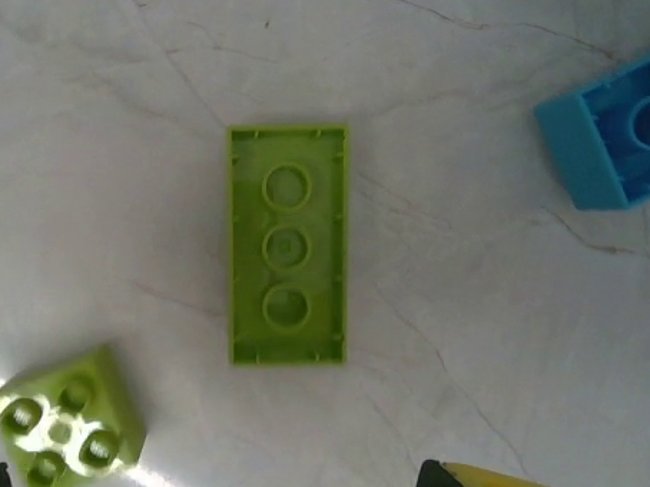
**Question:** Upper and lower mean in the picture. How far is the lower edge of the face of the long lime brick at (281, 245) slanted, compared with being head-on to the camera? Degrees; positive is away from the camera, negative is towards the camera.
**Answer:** 3

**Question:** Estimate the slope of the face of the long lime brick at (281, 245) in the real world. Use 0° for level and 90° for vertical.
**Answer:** 2 deg.

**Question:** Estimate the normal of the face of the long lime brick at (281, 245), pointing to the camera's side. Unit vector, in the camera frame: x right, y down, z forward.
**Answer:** [0.16, 0.05, -0.99]

